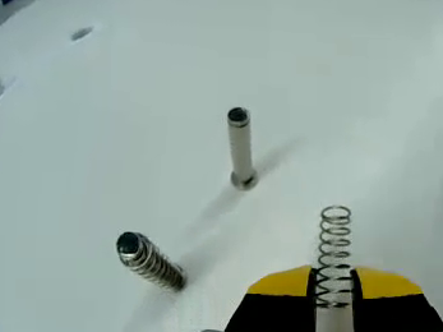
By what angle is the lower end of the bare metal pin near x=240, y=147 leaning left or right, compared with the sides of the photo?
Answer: right by 5 degrees
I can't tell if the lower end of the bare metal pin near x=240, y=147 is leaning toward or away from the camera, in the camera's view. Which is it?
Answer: away
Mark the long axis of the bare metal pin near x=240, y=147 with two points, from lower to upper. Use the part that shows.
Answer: x=245, y=188 and x=237, y=107
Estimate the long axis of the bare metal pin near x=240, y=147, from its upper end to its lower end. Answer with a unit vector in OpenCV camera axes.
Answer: (0.12, 0.57, 0.81)
